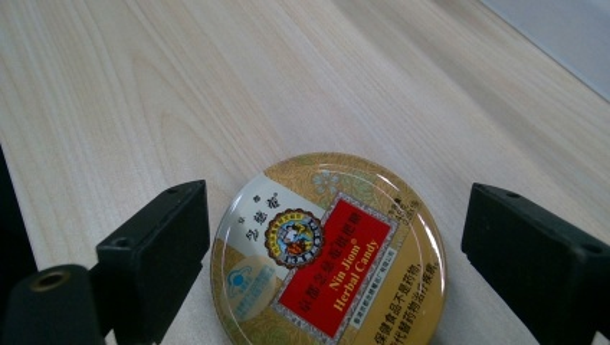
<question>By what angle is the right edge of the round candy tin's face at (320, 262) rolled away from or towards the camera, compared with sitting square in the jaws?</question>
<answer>2 degrees towards</answer>
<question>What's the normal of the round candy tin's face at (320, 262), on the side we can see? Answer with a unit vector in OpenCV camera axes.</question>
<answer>(-0.03, -0.38, -0.92)</answer>
